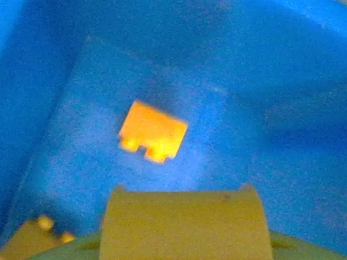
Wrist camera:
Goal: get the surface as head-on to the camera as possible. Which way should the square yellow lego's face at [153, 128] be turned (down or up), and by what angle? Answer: turn it 3 degrees down
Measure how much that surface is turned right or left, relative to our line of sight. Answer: 7 degrees right
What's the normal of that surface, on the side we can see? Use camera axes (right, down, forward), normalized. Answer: [0.17, -0.04, -0.98]
